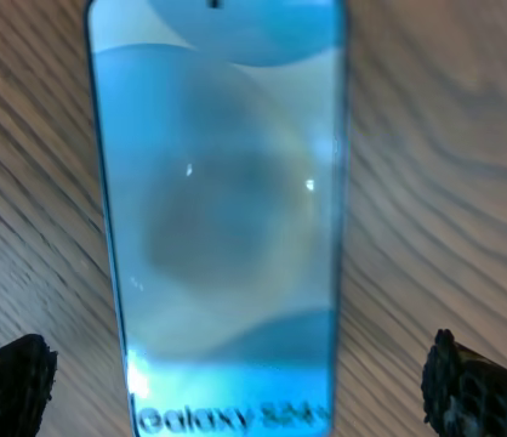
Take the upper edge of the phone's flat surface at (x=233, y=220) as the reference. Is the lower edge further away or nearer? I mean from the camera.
Further away

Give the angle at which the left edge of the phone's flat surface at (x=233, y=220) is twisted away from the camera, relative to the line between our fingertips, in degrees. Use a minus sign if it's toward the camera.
-2

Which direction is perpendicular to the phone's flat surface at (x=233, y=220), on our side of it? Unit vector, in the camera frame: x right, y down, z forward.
(0.05, 0.24, -0.97)

